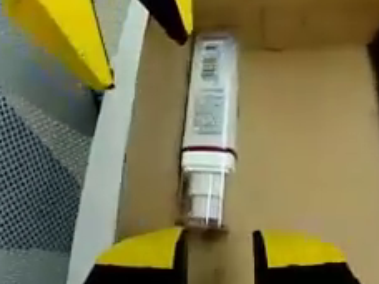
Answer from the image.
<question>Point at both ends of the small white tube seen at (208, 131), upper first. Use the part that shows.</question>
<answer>(213, 33) and (203, 228)</answer>
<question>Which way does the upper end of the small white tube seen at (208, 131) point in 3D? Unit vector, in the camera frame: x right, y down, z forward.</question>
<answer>[0.07, -0.95, 0.32]</answer>
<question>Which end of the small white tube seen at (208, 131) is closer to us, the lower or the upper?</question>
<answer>lower</answer>
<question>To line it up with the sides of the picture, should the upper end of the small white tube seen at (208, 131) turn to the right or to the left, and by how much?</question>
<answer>turn it 3° left</answer>
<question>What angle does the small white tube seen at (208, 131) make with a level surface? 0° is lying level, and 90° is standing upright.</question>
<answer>3°</answer>
